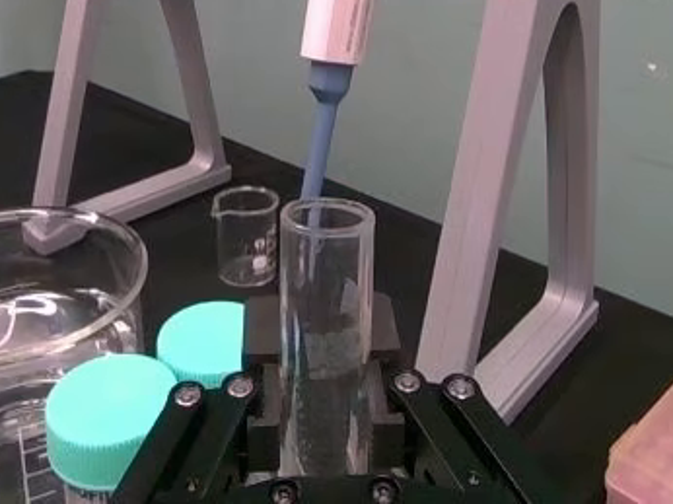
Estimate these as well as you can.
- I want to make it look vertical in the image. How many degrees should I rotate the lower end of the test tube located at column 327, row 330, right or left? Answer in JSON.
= {"turn": "none", "degrees": 0}
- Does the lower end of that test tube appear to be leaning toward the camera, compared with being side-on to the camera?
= no
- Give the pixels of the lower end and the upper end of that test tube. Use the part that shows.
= column 327, row 477 and column 327, row 199
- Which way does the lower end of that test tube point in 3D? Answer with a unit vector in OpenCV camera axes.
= (-0.01, 0.98, 0.22)
